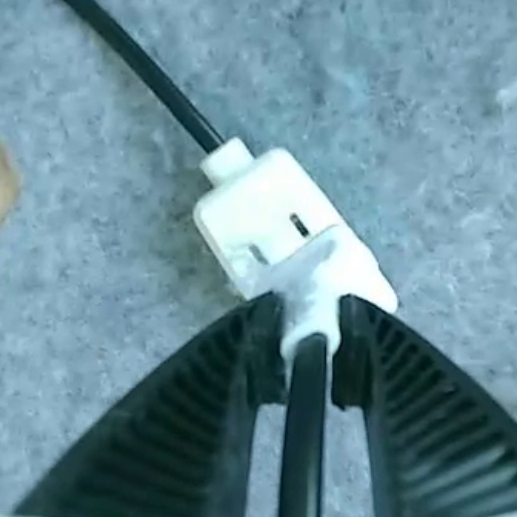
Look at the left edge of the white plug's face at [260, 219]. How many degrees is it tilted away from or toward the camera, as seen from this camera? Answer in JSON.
{"direction": "away", "degrees": 8}
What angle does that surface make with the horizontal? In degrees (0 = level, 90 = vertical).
8°
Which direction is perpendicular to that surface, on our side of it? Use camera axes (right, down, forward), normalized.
(-0.14, 0.04, -0.99)
